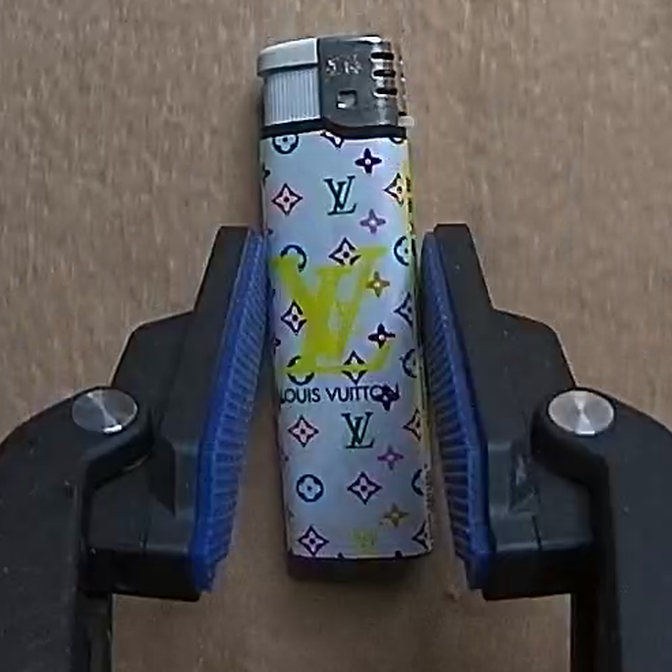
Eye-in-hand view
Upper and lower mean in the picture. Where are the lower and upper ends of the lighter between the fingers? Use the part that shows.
(361, 567) and (325, 36)

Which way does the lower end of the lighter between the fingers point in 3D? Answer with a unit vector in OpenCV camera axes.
[0.07, 0.99, 0.08]

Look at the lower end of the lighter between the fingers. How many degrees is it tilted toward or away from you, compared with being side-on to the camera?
3 degrees away from me

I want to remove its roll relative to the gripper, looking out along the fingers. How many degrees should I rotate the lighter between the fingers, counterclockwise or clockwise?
turn it 5 degrees clockwise

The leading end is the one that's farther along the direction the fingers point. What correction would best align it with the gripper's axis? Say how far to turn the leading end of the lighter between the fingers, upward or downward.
turn it 59 degrees downward

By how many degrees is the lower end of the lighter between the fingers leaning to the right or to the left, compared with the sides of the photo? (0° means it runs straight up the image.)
4 degrees to the right

